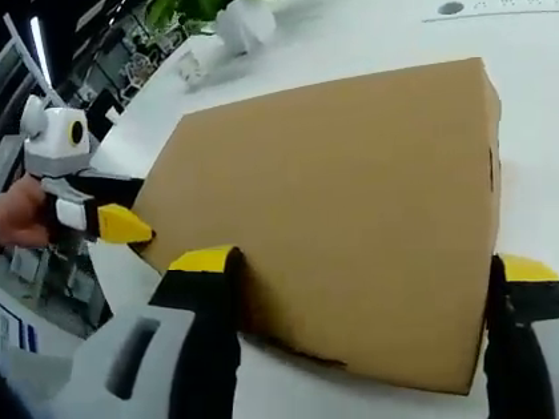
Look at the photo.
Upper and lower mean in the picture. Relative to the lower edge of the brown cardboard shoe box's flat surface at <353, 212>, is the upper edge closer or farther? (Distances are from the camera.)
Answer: Farther.
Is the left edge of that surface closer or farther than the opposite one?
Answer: Farther.
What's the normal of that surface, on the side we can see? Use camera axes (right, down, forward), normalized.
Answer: x=-0.57, y=-0.44, z=-0.69
